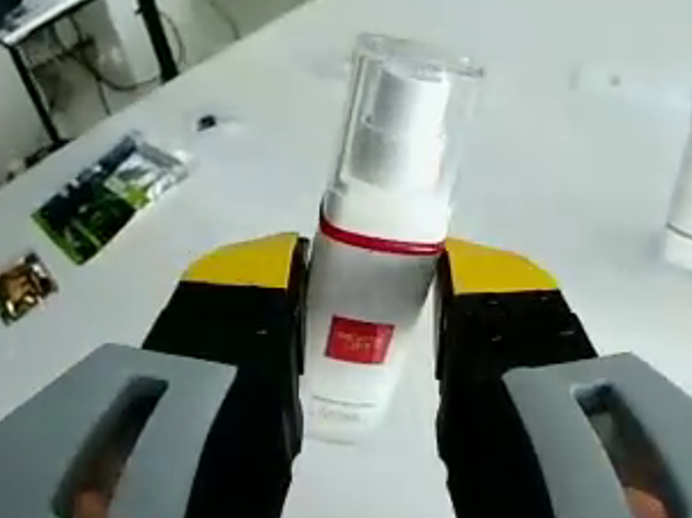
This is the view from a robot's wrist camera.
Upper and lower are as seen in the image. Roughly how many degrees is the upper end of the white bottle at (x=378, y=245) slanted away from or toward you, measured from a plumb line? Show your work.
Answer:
Ends: upper (x=420, y=44); lower (x=329, y=440)
Axis, lower to upper (right, down, forward): (0.17, -0.85, -0.50)
Up: (-0.17, -0.61, -0.77)
Result: away by 19 deg
